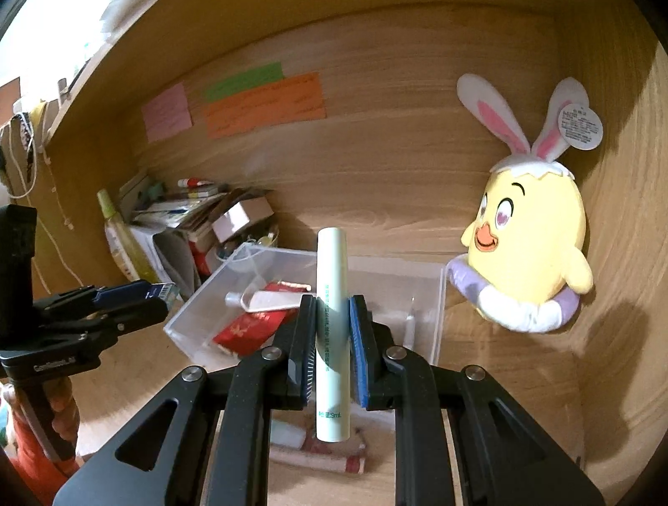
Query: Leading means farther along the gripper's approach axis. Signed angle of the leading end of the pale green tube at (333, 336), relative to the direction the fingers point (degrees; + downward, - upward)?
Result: -45
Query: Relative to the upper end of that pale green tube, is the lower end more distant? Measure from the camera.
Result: Nope.
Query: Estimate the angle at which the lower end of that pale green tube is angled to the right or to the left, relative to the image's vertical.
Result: 1 deg right.
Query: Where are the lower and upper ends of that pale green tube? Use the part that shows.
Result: (334, 442) and (331, 227)
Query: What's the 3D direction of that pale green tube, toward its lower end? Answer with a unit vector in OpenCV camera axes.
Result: x=0.02, y=0.89, z=-0.45
